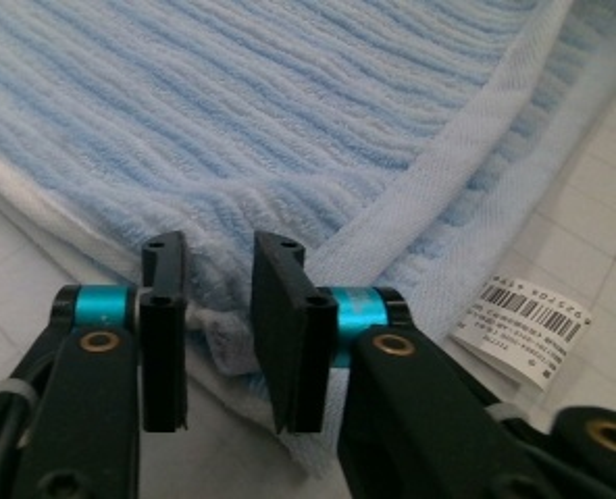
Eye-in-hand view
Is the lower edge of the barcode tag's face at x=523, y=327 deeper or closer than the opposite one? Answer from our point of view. closer
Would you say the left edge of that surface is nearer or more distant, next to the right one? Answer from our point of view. nearer
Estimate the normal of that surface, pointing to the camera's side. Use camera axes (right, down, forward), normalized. x=0.30, y=-0.53, z=-0.80
